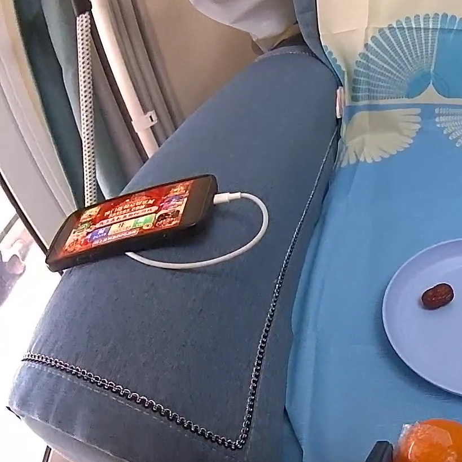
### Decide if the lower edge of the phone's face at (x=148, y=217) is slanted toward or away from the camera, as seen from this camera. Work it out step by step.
Normal (right, down, forward): [-0.24, -0.78, -0.58]
Result: toward

